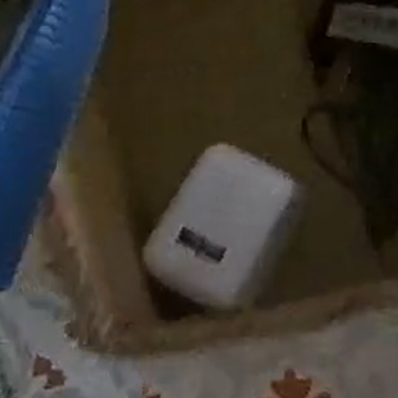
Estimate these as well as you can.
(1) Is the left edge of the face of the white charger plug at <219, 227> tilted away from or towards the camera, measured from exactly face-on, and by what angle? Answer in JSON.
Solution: {"direction": "away", "degrees": 6}
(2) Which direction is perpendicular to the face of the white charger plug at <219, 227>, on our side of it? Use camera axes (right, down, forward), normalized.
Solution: x=-0.13, y=-0.02, z=-0.99
